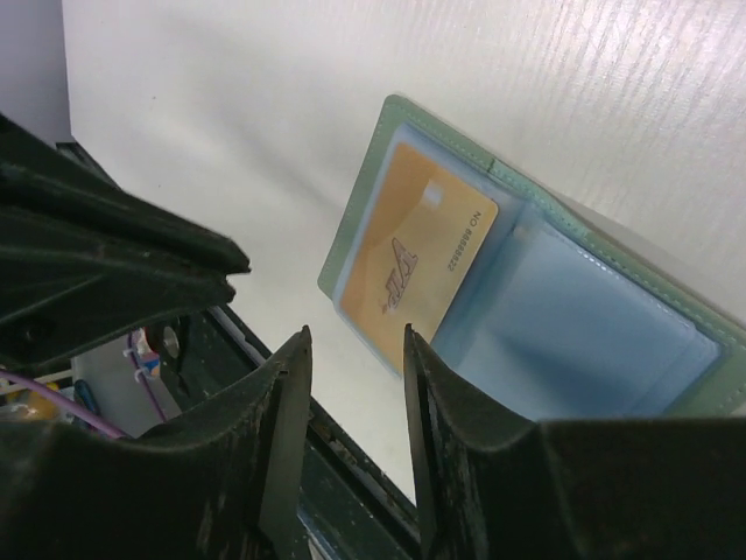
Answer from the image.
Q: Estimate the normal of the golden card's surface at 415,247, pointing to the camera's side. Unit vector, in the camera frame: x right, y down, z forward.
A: [-0.72, 0.14, -0.68]
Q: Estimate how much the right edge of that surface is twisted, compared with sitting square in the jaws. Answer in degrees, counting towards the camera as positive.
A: 46
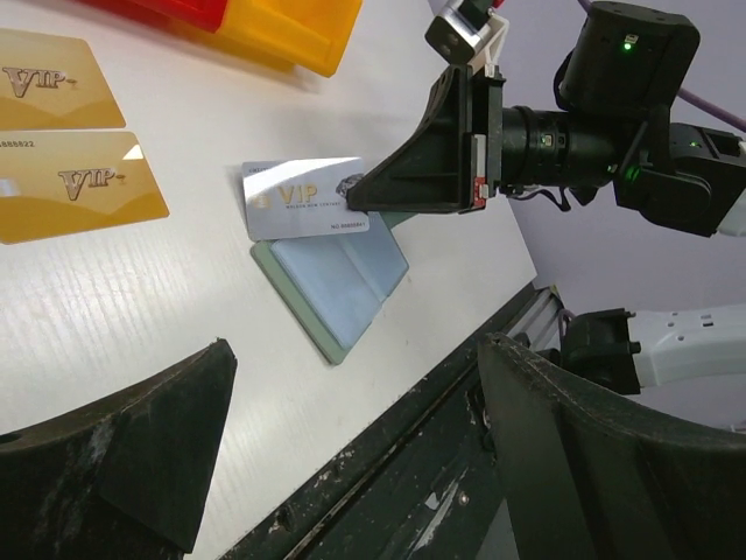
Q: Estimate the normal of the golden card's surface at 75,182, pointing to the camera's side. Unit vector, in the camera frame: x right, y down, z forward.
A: [0.75, -0.30, -0.58]
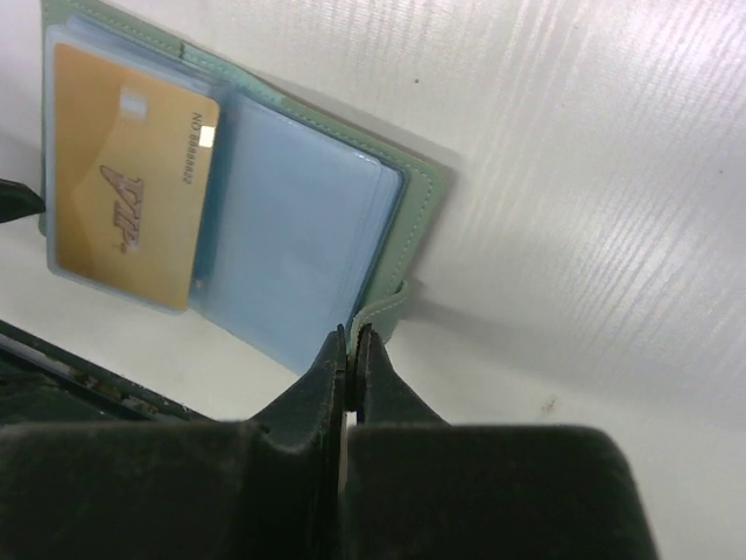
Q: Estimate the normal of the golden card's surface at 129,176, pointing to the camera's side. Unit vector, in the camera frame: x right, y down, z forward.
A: [-0.14, 0.45, -0.88]
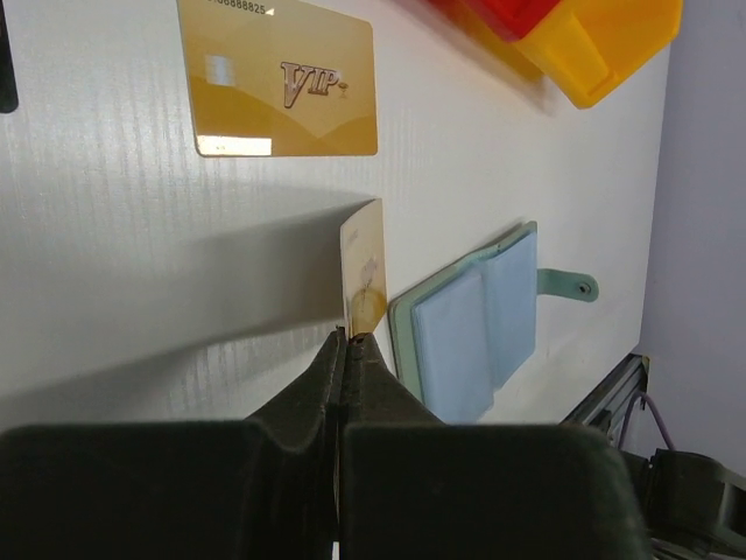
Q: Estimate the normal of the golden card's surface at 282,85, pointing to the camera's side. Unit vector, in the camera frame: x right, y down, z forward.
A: [0.75, 0.10, -0.66]
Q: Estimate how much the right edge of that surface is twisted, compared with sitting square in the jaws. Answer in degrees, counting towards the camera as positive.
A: -49
